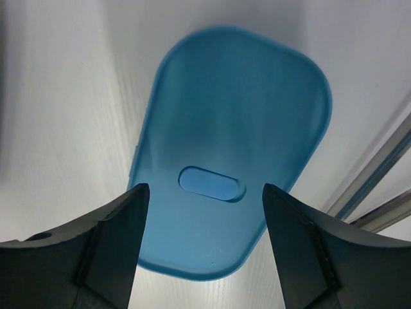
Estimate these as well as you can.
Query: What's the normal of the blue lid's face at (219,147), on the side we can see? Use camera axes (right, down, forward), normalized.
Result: [-0.05, 0.46, -0.89]
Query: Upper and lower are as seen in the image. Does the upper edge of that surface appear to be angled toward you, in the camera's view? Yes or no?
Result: yes
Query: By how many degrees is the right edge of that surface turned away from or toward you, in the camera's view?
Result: 0°
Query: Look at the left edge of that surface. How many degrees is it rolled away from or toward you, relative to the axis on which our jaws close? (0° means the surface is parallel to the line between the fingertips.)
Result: away by 2°
